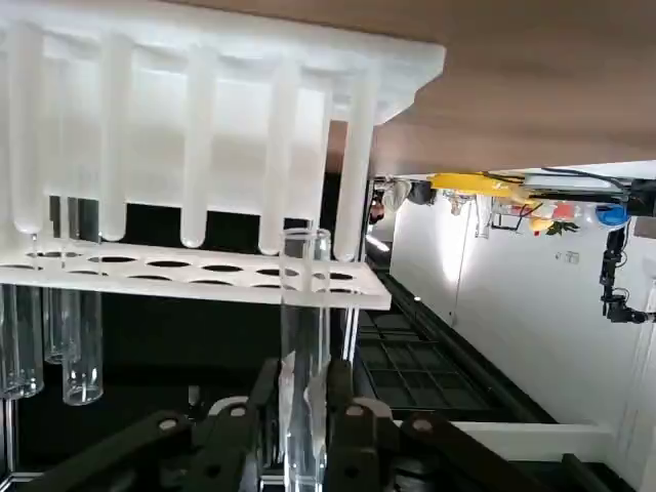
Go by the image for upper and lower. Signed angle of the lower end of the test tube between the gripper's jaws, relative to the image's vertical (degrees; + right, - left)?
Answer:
-1
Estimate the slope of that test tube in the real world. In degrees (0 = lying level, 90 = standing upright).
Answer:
84°
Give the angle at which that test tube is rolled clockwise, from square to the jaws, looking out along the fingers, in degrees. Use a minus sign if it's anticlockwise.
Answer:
2
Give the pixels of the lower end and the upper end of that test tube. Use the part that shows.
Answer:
(300, 491) and (304, 229)
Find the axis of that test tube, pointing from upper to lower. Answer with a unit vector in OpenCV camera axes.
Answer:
x=-0.02, y=1.00, z=0.05
